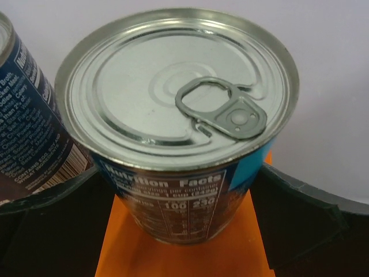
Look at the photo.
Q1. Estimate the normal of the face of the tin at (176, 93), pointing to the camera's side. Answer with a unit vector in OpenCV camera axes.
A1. [-0.01, -0.51, -0.86]

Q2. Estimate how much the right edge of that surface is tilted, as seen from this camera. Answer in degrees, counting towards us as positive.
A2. 3

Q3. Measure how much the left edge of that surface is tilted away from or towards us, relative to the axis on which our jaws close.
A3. 1° away

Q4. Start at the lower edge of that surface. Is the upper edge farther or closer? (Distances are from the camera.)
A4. Farther

